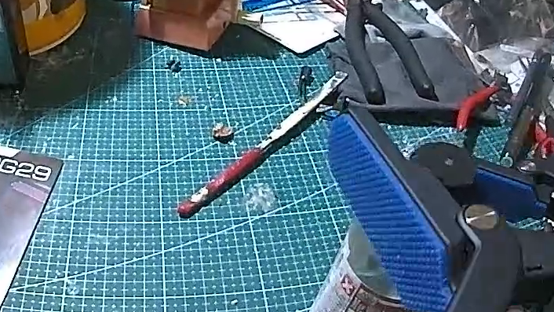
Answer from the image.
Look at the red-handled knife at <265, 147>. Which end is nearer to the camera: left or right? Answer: Left
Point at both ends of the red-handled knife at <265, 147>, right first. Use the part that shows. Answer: <345, 74> and <179, 215>
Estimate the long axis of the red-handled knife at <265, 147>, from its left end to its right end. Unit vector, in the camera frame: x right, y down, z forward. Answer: (0.59, -0.53, 0.61)
